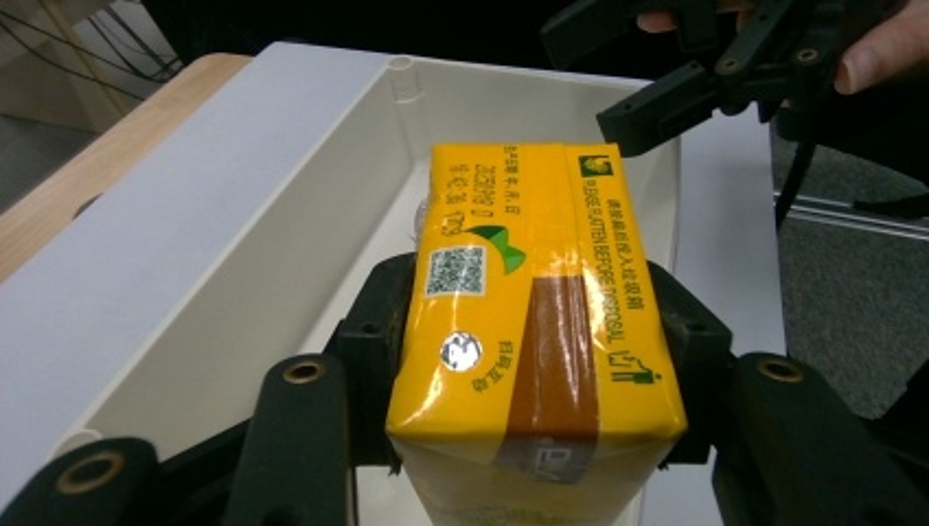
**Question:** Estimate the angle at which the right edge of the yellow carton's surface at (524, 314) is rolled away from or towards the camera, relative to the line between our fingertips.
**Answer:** 1 degree towards

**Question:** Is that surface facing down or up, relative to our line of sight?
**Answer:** up

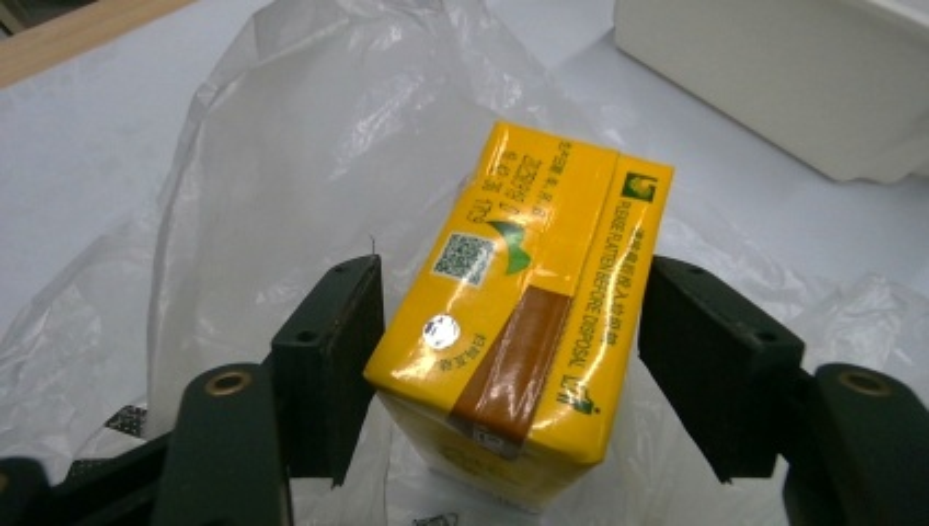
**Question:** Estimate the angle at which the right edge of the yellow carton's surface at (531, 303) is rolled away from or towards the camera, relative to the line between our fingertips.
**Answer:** 2 degrees towards

